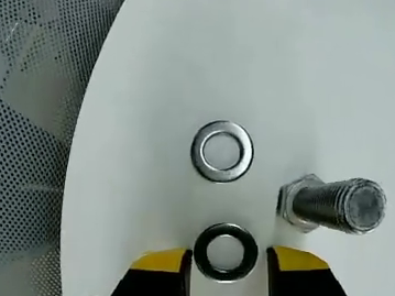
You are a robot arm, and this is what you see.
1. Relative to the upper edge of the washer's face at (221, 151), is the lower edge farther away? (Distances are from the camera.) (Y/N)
N
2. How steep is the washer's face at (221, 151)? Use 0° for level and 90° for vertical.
0 degrees
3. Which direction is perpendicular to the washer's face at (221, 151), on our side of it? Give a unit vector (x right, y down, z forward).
(-0.12, -0.21, -0.97)
